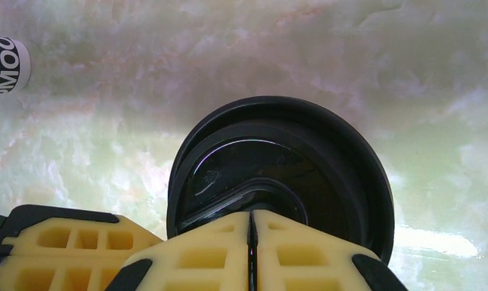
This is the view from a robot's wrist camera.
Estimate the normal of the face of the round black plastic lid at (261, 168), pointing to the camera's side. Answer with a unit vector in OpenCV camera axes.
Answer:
[-0.30, 0.16, -0.94]
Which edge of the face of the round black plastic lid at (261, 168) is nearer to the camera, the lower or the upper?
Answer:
the upper edge
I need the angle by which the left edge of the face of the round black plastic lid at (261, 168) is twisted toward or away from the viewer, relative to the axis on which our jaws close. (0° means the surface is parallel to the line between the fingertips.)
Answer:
17° away from the viewer
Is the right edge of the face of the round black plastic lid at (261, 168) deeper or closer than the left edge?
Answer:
closer
